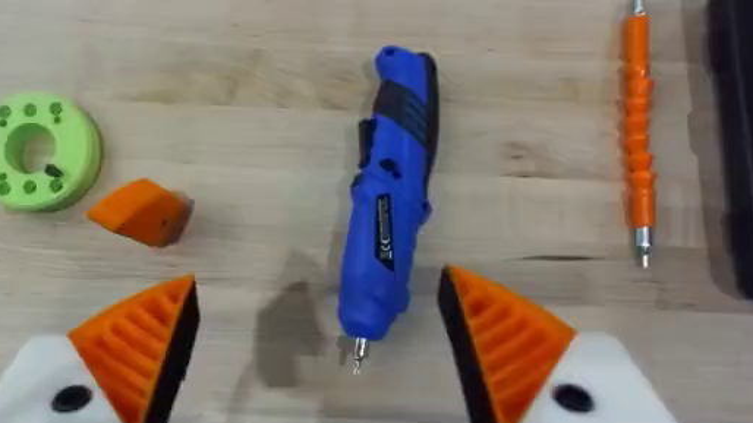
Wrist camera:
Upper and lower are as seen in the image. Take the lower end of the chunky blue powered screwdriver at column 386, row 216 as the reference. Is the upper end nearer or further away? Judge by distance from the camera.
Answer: Further away
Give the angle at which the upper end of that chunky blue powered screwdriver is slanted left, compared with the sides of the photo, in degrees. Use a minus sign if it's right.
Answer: -10
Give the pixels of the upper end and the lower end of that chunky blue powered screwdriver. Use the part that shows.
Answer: column 415, row 49 and column 359, row 373
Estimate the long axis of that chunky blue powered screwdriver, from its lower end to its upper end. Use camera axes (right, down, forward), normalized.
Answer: [0.16, -0.96, 0.24]
